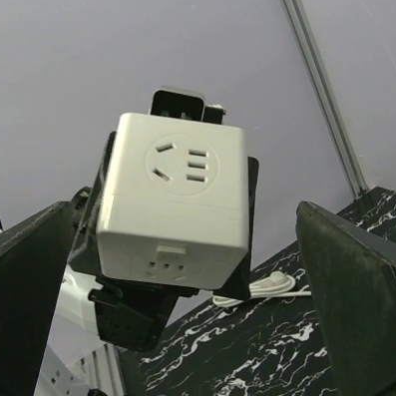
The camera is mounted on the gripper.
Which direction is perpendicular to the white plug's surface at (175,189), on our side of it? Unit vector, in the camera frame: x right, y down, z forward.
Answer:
[0.13, -0.46, -0.88]
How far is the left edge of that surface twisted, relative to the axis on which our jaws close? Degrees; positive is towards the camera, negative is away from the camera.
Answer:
7
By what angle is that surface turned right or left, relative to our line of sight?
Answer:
right by 6 degrees
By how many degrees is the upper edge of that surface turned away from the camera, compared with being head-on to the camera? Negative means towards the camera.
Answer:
29
